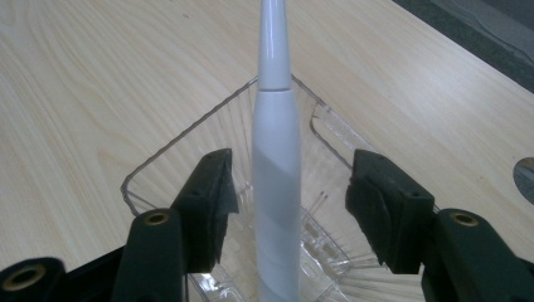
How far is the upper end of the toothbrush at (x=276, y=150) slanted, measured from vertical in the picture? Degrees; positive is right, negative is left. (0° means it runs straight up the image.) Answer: -2
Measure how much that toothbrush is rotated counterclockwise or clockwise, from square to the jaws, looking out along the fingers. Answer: counterclockwise by 3 deg
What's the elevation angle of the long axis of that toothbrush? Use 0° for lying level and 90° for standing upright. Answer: 40 deg
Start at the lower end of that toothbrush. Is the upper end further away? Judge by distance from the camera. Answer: no
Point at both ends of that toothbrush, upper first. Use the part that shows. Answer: (x=272, y=0) and (x=281, y=301)
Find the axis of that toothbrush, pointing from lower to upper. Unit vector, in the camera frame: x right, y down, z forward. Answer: (-0.04, -0.96, -0.28)
